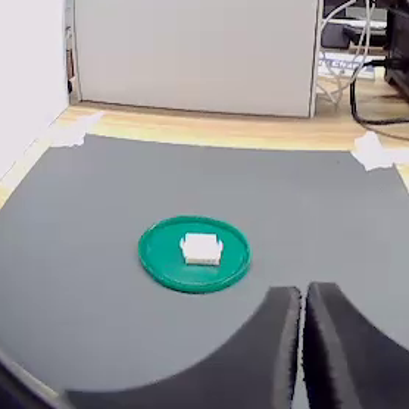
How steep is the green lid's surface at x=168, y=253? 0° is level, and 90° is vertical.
1 deg

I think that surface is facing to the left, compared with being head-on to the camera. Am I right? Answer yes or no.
yes

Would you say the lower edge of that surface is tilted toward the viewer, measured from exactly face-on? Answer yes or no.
yes

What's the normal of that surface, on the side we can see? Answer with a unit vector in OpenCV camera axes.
(-0.08, -0.80, -0.60)

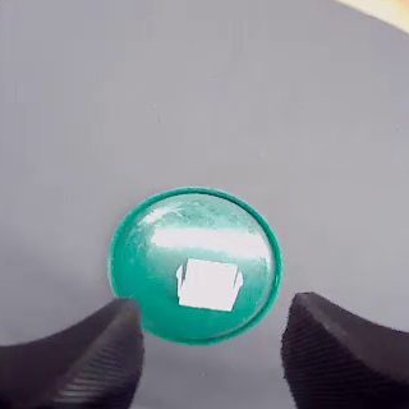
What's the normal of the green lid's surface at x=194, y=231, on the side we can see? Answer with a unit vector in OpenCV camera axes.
(0.00, -0.08, -1.00)

